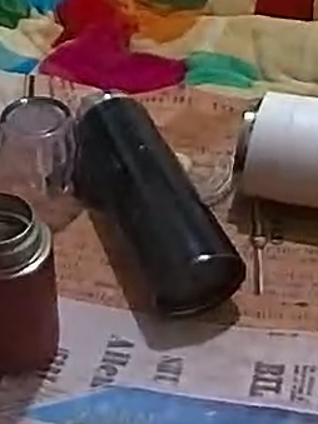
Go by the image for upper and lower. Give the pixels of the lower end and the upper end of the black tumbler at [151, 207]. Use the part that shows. [211, 308] and [92, 105]
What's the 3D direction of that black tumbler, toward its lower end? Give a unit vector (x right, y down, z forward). [0.38, 0.67, -0.64]
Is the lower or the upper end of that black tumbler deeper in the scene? the upper end
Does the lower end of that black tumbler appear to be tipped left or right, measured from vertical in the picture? right
